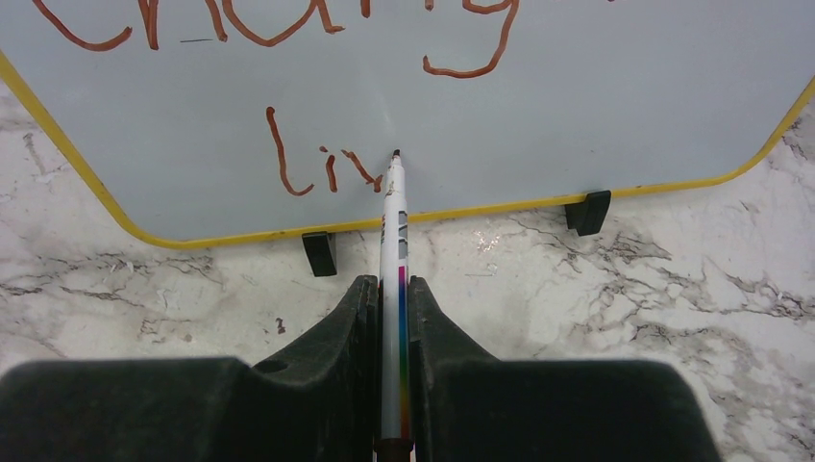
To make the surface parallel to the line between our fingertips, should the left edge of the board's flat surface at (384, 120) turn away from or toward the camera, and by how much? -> turn it 8 deg away from the camera
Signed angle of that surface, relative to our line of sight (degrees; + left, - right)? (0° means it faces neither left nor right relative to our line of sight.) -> -6
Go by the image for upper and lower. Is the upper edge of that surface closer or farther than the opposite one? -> closer
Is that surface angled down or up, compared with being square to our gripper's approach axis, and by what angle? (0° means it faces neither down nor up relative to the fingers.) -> 3 deg up
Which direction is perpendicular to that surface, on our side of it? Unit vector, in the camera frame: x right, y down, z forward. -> (0.14, 0.72, -0.69)
